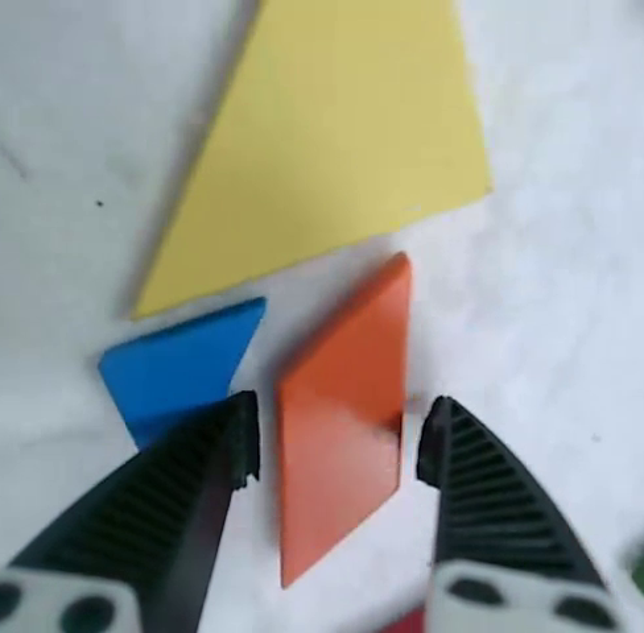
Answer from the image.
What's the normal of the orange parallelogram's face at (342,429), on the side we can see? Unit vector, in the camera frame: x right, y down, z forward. [0.27, 0.35, -0.90]
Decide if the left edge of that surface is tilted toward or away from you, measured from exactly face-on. toward
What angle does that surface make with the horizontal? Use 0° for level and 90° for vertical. 12°
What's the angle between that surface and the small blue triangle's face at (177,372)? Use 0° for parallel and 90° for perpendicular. 11°
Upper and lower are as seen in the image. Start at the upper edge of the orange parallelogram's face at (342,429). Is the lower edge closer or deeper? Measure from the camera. deeper
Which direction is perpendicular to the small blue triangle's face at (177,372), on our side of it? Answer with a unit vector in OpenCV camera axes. [0.08, 0.34, -0.94]
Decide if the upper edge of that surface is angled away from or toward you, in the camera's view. toward
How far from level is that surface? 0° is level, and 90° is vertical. 1°
